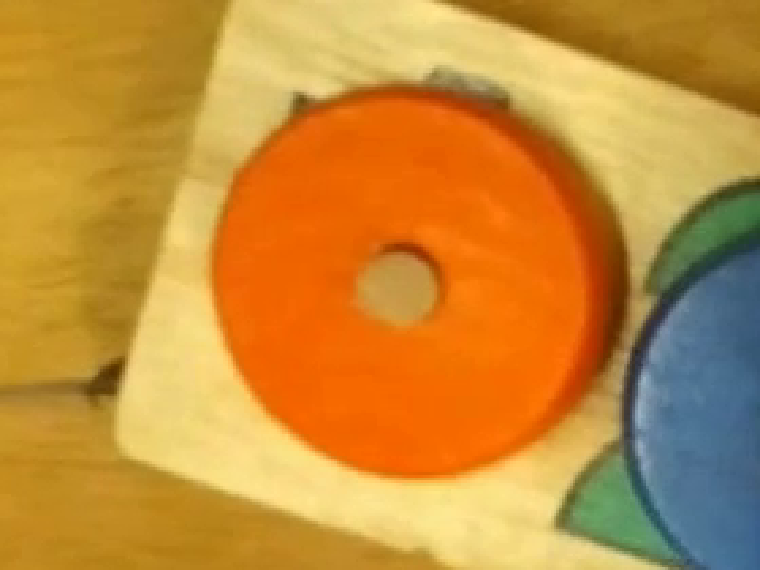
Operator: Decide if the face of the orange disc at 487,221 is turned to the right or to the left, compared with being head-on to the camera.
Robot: left
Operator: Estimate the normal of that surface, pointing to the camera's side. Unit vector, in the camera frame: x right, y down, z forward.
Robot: (-0.22, 0.01, -0.98)
